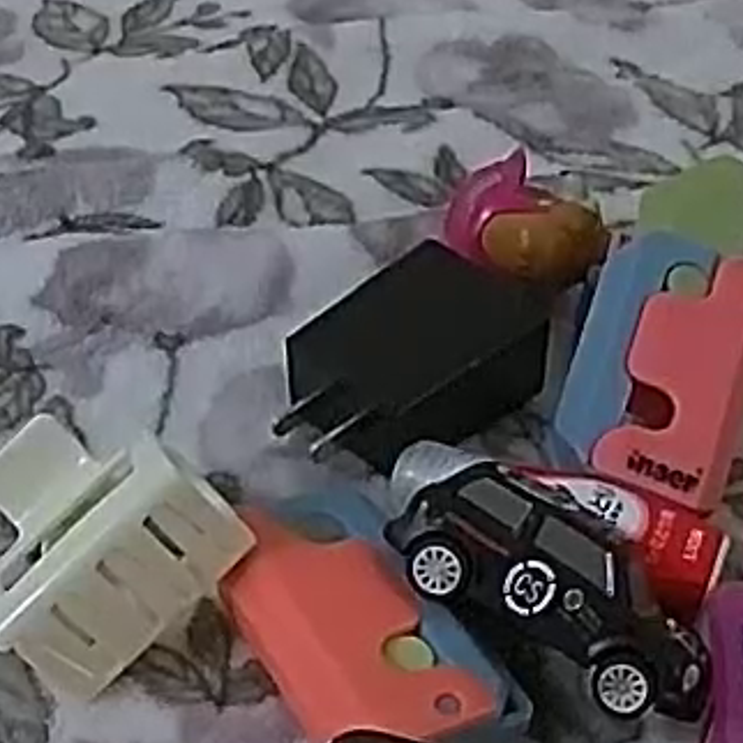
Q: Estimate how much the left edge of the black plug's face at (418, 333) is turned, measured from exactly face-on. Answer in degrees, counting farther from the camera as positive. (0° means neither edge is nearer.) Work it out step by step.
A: Normal (right, down, forward): x=0.00, y=-0.68, z=-0.73
Result: -2
